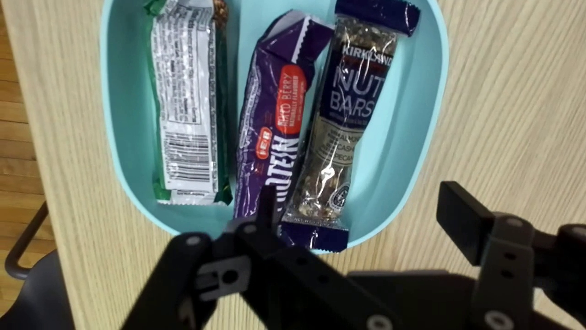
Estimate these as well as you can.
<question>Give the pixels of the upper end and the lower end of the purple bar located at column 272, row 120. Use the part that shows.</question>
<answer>column 293, row 8 and column 253, row 223</answer>
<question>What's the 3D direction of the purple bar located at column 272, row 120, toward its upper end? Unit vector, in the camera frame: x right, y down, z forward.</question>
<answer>[0.20, -0.87, -0.46]</answer>
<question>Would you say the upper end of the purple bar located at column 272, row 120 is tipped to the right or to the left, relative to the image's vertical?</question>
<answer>right</answer>
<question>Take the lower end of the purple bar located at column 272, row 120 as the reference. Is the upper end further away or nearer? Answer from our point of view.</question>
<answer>nearer</answer>
